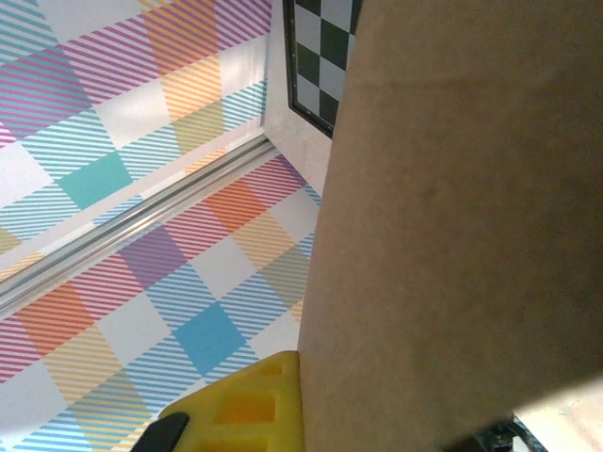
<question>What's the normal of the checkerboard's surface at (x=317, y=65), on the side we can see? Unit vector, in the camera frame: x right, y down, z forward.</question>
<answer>[-0.76, 0.54, -0.36]</answer>
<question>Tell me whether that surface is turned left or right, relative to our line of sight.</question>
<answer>Left.</answer>
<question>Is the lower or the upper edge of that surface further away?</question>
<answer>Lower.</answer>
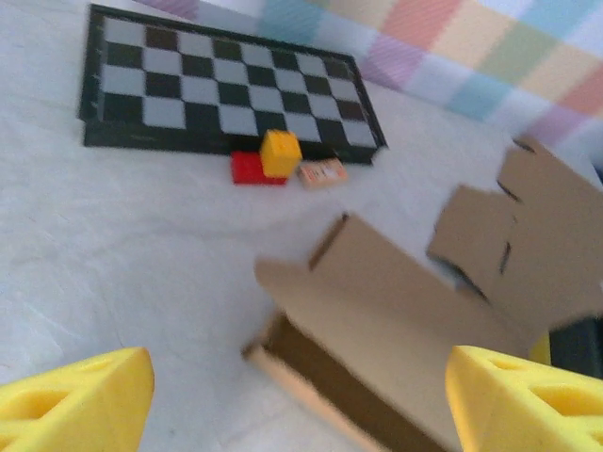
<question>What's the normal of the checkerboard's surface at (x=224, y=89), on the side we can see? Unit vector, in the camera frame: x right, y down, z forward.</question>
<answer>[0.35, -0.47, -0.81]</answer>
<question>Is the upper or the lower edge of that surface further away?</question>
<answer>Upper.</answer>
